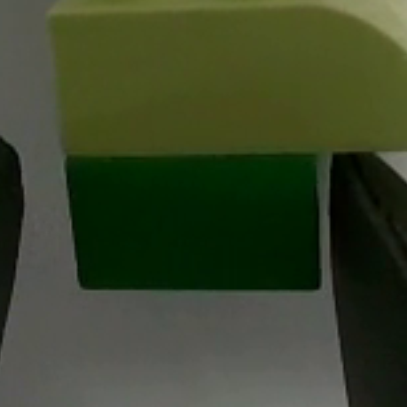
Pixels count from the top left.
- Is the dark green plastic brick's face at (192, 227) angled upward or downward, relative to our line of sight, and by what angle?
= 29° down
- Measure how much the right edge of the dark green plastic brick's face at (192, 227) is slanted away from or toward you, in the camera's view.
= 7° toward
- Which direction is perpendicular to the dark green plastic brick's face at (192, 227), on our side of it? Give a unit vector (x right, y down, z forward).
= (-0.10, 0.47, -0.88)
